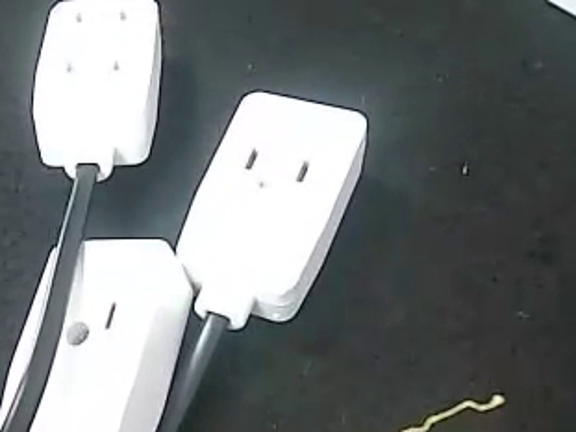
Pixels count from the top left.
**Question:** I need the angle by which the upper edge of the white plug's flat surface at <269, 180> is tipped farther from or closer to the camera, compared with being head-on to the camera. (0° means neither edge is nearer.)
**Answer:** 33° farther

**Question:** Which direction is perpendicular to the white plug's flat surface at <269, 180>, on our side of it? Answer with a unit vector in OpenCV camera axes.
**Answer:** [0.02, -0.51, -0.86]

